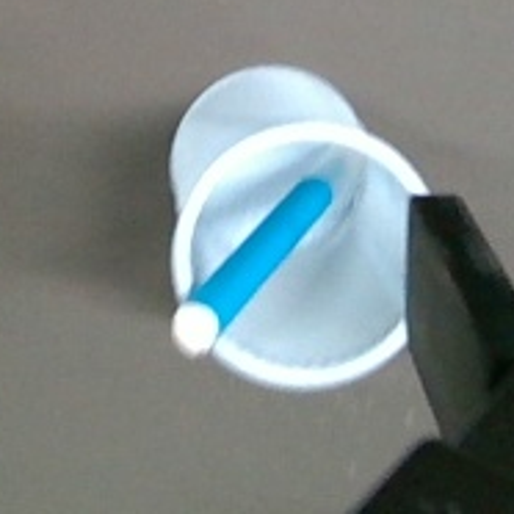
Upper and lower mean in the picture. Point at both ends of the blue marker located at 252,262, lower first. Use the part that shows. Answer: 176,344 and 326,182
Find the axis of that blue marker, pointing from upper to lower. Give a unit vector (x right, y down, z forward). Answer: (-0.50, 0.51, -0.70)
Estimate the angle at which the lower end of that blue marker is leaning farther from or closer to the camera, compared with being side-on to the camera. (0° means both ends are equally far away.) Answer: 45° closer
